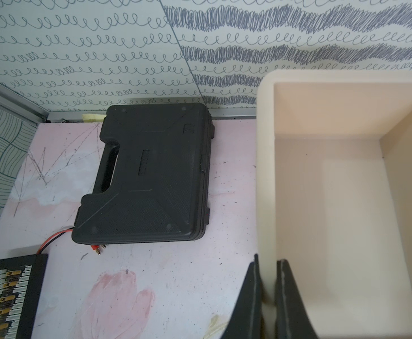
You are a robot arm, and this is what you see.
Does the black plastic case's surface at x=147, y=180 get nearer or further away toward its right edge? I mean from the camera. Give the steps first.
Normal (right, down, forward): x=-0.28, y=-0.33, z=-0.90
Result: Nearer.
